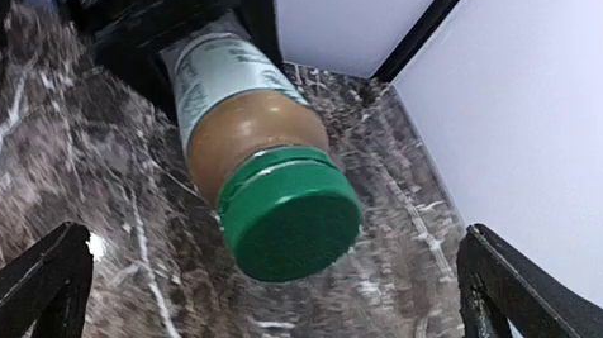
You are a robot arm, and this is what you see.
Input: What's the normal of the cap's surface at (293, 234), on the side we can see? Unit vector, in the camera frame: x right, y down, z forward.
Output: (0.33, 0.62, -0.71)
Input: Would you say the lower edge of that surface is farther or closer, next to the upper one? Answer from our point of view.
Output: farther
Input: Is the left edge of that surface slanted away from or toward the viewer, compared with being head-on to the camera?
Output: toward
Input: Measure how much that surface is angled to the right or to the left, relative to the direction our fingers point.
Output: 16° right
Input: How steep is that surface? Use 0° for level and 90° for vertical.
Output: 71°
